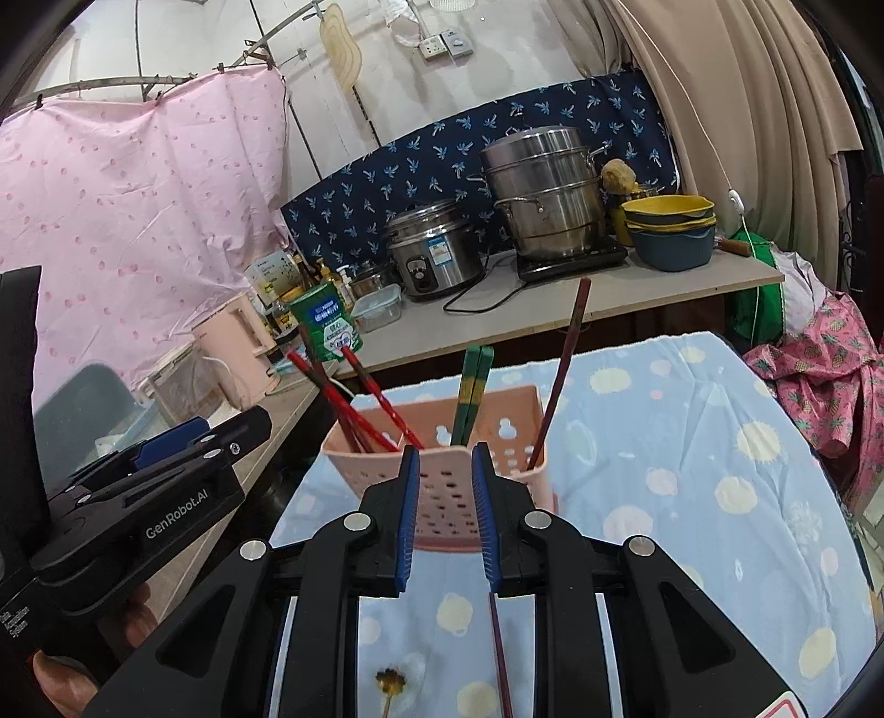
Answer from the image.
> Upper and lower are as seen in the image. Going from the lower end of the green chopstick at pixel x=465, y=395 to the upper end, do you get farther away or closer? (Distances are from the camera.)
Closer
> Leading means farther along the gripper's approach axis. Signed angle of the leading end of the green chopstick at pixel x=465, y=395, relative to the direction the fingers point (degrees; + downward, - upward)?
71
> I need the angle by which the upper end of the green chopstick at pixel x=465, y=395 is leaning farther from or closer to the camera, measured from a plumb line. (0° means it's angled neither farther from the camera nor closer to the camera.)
Closer to the camera by 7°
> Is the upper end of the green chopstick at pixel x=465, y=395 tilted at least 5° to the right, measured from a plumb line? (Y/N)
Y
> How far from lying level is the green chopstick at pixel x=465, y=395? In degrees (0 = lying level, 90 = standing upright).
66°
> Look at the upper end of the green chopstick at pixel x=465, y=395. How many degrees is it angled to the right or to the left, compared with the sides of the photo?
To the right by 10°
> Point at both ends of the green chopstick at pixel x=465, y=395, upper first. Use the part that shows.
x=473, y=344 and x=455, y=446
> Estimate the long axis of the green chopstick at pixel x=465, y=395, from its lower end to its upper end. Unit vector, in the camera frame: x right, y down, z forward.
[0.10, -0.84, -0.53]
